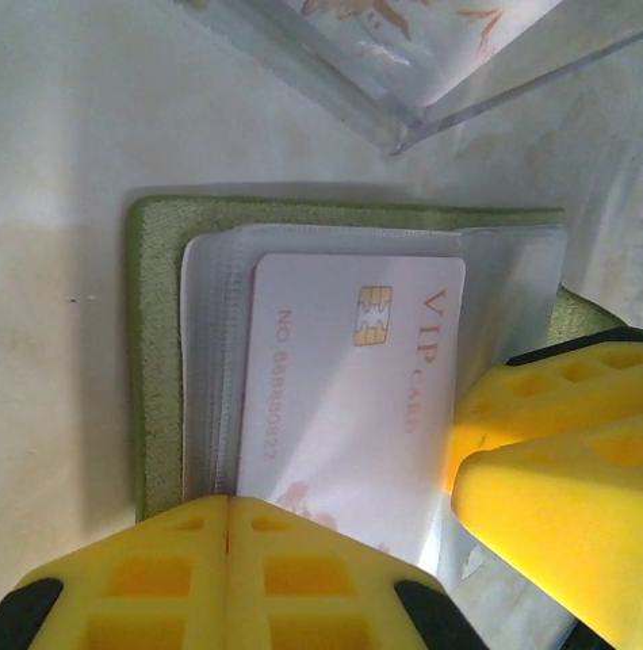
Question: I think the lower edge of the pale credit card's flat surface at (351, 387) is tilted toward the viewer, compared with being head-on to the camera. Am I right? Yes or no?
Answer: No.

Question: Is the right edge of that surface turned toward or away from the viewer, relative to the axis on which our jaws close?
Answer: Away from the viewer.

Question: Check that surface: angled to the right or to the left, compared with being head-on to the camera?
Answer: To the right.

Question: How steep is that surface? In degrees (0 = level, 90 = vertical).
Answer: 6°.

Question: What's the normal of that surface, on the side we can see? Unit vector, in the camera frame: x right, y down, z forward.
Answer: x=0.68, y=0.19, z=-0.71

